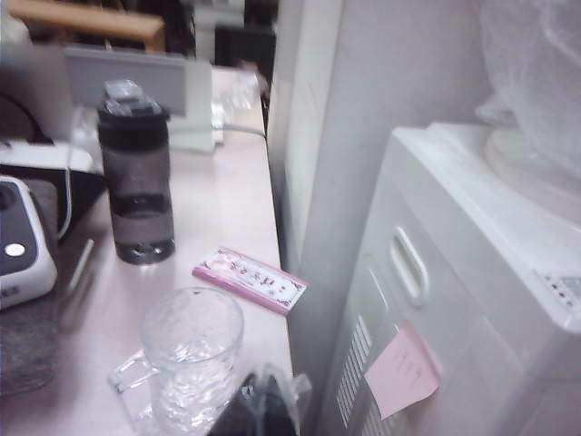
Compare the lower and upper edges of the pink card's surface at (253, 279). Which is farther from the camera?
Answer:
The upper edge.
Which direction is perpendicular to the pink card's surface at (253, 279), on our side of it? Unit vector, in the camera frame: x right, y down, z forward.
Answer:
(0.13, -0.80, -0.58)
